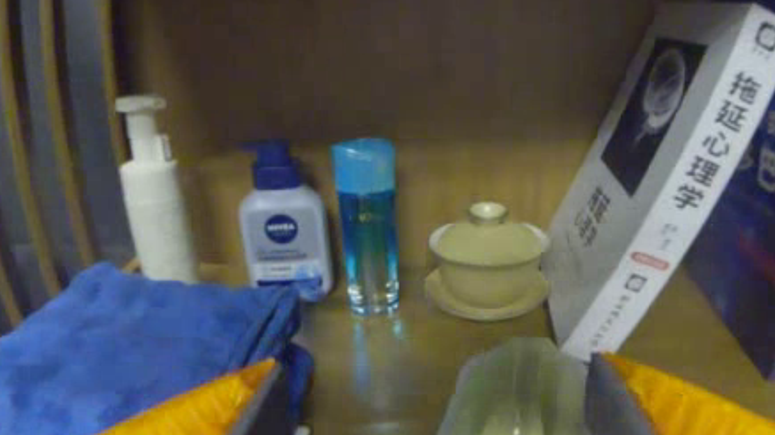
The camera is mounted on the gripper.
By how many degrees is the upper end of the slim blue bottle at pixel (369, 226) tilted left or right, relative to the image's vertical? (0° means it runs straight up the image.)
Left by 4°
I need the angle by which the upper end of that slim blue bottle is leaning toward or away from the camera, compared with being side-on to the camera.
Toward by 28°
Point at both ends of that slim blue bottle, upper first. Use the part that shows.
(364, 138) and (375, 313)
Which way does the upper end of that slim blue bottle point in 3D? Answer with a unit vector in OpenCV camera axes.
x=-0.04, y=-0.90, z=-0.44
